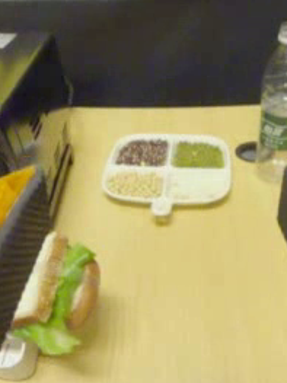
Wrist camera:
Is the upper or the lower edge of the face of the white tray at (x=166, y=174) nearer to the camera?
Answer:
Lower.
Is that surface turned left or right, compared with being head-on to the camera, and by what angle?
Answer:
Right by 1 deg.
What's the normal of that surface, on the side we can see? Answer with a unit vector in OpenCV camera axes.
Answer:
(-0.01, -0.77, -0.64)
